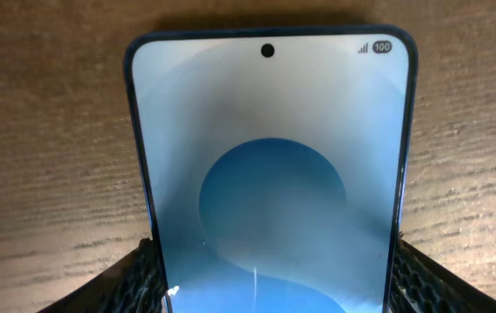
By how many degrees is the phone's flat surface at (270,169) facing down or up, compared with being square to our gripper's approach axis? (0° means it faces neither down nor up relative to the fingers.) Up by 7 degrees
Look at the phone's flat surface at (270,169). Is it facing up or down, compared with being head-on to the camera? Down
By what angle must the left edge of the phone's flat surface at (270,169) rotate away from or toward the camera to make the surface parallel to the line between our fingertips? Turn it away from the camera by 1 degree
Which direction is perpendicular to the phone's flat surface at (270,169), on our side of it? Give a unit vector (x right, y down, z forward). (-0.09, 0.32, -0.94)
